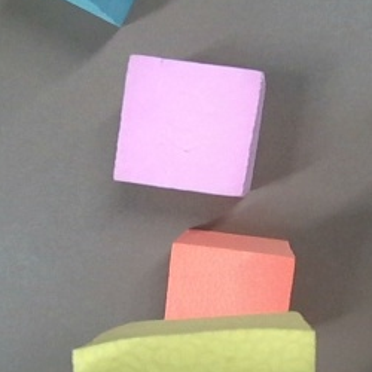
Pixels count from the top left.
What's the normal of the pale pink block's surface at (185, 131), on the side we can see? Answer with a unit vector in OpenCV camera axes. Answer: [-0.14, 0.06, -0.99]
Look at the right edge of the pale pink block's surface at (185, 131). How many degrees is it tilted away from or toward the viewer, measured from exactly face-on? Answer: 8 degrees toward
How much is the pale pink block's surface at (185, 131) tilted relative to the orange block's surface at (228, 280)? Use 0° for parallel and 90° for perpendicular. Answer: 3 degrees
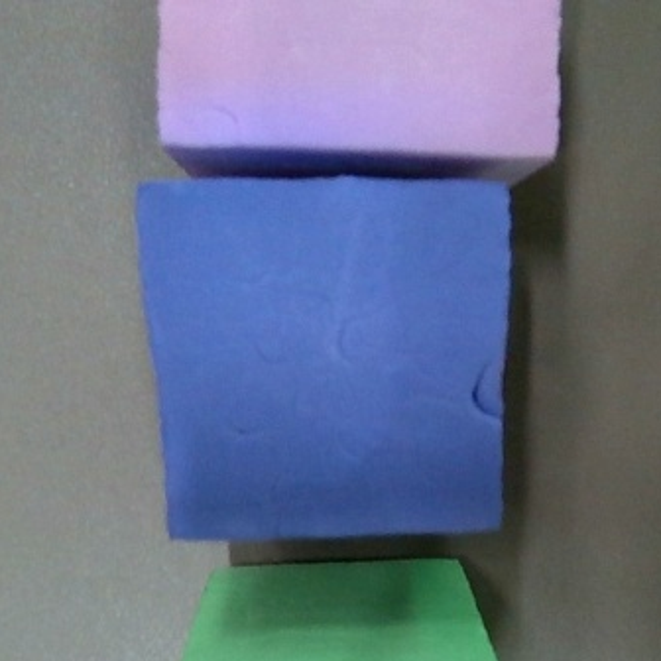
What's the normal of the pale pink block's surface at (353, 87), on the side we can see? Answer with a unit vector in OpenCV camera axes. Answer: [-0.01, 0.08, -1.00]
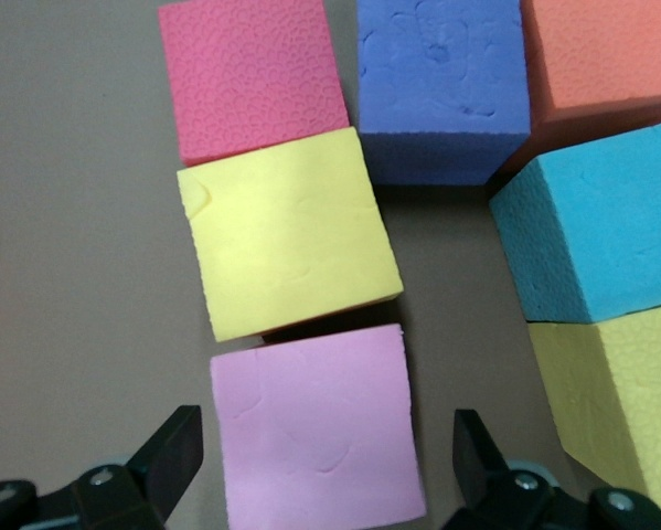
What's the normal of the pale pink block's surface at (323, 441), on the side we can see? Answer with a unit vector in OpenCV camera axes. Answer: [-0.08, -0.12, -0.99]
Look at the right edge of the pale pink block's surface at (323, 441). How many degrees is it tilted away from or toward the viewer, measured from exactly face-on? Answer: 5 degrees toward
